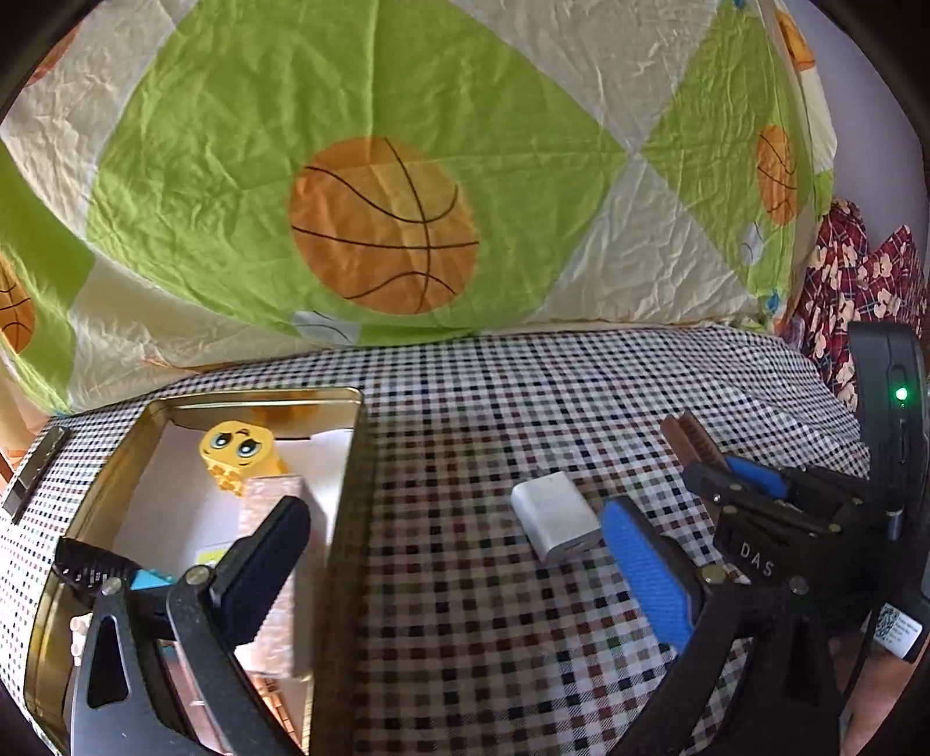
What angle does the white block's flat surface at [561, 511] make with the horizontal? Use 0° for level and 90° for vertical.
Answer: 2°
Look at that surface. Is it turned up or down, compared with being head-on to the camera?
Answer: Up
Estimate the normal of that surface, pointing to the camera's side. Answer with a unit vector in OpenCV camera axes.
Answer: (-0.03, -0.83, -0.55)
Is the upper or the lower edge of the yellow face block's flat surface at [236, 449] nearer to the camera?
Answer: The lower edge
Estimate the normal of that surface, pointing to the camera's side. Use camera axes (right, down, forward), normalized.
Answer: (0.04, -0.80, -0.60)
